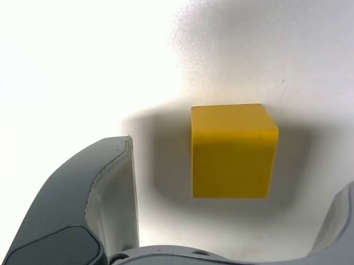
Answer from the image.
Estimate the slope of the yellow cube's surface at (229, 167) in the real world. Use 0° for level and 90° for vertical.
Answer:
2 degrees
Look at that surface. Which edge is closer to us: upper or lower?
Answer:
the upper edge
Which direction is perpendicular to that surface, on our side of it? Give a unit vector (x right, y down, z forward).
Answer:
(-0.02, 0.38, -0.93)
